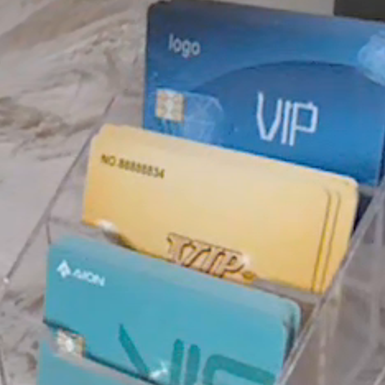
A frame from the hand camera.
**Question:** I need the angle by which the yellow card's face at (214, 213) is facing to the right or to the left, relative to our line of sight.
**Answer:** 34 degrees left.

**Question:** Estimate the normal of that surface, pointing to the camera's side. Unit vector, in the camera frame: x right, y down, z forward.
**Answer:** [-0.58, 0.00, -0.82]

